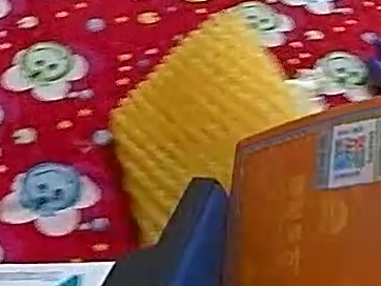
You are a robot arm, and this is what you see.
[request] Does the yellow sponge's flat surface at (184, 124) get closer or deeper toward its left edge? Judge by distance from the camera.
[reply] deeper
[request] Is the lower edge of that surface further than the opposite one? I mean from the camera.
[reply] nope
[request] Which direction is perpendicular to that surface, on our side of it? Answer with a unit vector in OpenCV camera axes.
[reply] [-0.66, -0.34, -0.67]
